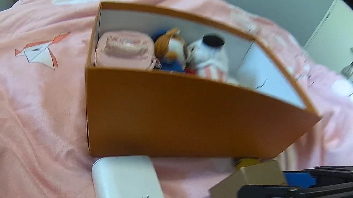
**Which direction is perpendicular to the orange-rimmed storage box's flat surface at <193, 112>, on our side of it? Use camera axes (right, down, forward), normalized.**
[0.21, 0.67, -0.71]

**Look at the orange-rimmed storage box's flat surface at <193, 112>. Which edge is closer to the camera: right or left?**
Left.

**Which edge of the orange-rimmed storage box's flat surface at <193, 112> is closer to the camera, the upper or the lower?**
Upper.

